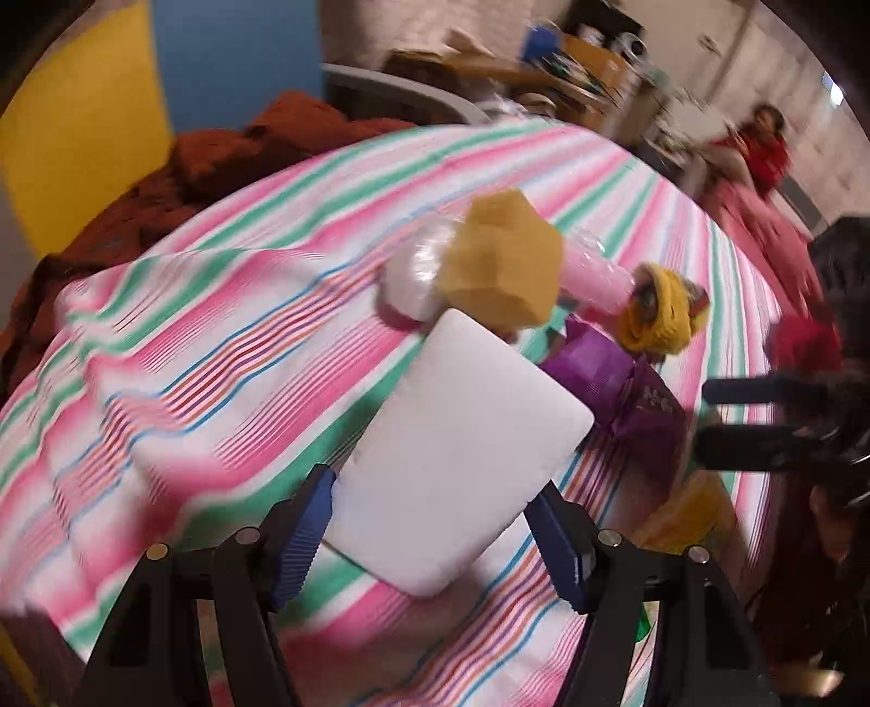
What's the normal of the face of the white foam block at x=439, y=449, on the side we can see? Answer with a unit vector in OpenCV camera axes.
(-0.27, -0.12, -0.96)
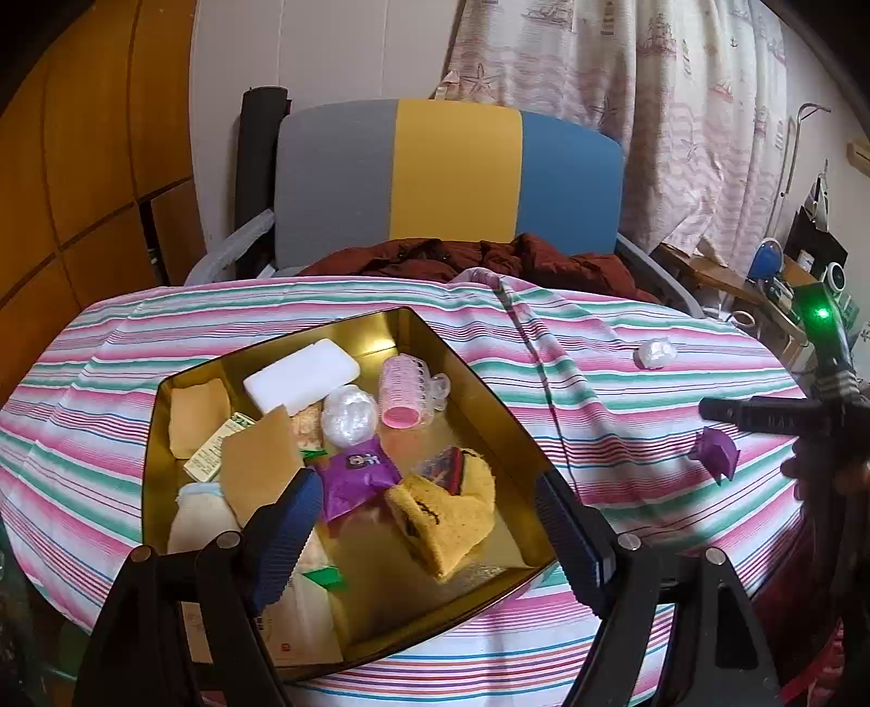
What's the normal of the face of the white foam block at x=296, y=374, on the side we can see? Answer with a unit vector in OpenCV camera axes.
(0.20, -0.73, -0.65)
